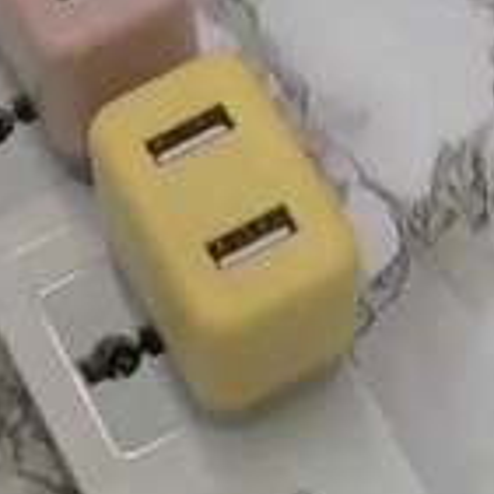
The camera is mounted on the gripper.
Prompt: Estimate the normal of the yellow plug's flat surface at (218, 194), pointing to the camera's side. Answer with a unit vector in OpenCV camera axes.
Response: [-0.05, -0.36, -0.93]

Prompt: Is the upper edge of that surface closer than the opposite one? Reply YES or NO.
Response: NO

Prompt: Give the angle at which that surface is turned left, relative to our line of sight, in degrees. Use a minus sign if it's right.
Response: 4

